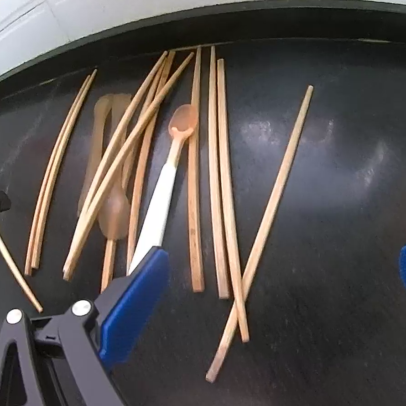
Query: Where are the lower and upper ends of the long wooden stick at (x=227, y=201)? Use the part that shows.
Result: (x=245, y=342) and (x=221, y=58)
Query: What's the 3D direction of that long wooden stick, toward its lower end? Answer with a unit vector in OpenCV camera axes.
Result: [0.04, 0.93, -0.37]
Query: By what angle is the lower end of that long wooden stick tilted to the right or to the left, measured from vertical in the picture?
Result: 5° to the right
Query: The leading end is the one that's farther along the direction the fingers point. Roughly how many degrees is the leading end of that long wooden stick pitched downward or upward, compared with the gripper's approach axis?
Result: 48° upward
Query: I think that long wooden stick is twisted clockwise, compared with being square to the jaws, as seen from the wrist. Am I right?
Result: No
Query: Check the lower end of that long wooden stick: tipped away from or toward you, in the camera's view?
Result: Toward me
